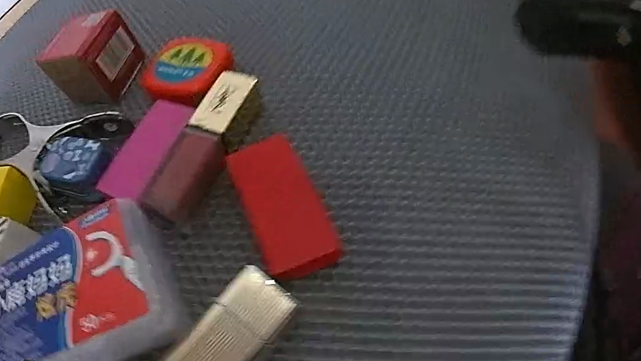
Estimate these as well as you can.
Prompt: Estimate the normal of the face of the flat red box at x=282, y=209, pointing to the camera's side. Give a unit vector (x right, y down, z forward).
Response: [0.01, -0.47, -0.88]

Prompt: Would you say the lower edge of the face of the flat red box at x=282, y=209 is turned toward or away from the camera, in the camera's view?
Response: Toward the camera.

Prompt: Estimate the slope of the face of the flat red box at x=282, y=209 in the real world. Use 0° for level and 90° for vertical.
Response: 1°.

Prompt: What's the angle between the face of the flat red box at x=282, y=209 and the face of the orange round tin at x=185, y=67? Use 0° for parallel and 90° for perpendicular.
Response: 2°.

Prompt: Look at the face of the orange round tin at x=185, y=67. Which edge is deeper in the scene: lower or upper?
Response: The upper edge.

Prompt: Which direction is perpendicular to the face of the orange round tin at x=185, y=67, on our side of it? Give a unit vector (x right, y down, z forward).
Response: [0.04, -0.49, -0.87]

